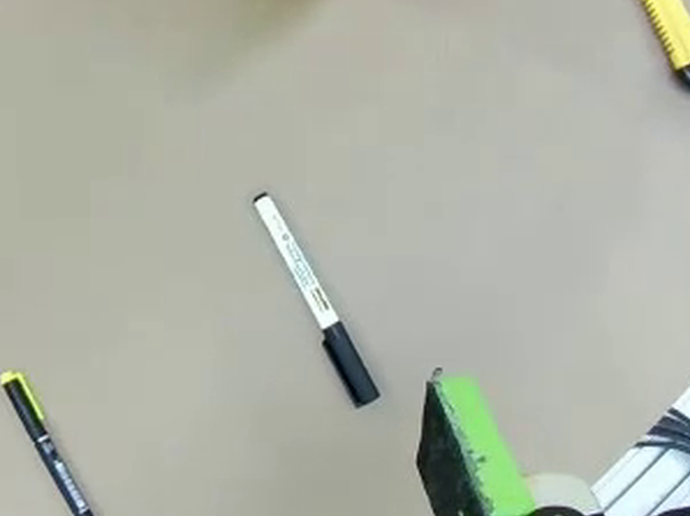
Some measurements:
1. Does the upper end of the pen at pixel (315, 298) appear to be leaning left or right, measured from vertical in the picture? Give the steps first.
Ends: upper (261, 194); lower (369, 402)
Result: left
